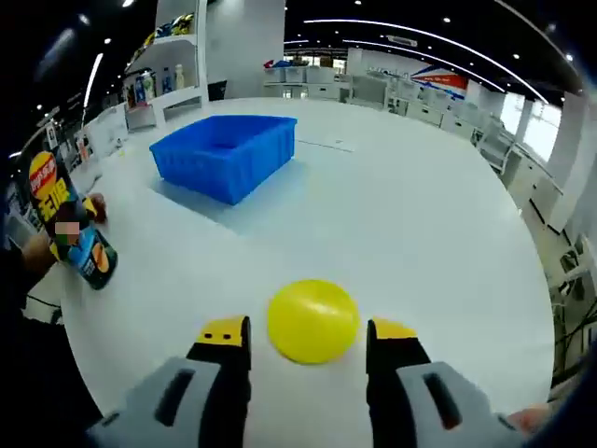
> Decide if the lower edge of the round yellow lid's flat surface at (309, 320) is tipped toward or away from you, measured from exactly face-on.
toward
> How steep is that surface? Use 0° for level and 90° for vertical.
3°
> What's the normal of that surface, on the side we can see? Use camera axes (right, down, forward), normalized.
[-0.02, -0.68, -0.74]
